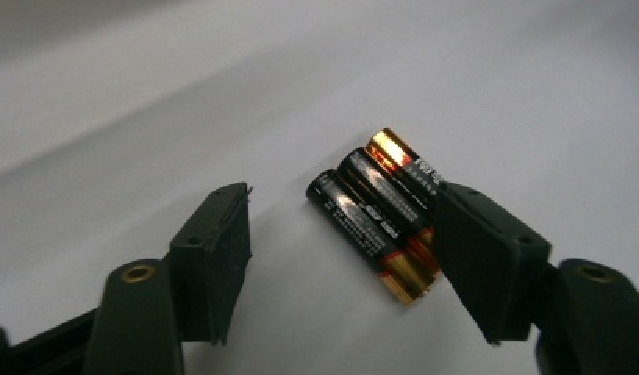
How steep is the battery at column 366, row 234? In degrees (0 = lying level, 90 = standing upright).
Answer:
2°.
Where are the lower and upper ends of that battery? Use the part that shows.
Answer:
column 420, row 296 and column 317, row 177
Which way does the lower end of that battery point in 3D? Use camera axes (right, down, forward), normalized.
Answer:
x=0.64, y=0.74, z=-0.23
